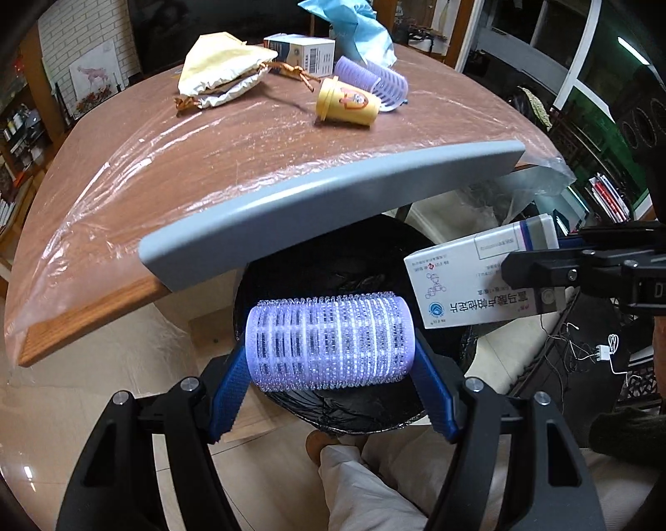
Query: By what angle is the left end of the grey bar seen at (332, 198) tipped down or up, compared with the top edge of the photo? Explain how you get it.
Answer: Ends: left (147, 276); right (526, 150)
Result: Down by 18°
